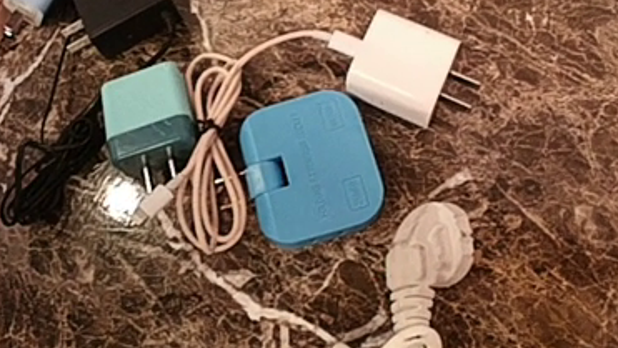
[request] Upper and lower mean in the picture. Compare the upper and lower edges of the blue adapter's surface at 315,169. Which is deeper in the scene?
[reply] upper
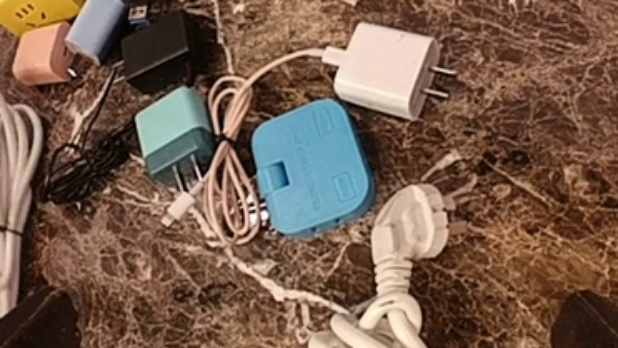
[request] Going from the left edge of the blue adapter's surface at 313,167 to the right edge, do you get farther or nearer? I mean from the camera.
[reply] nearer
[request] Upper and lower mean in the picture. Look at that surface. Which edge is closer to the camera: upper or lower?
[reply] lower
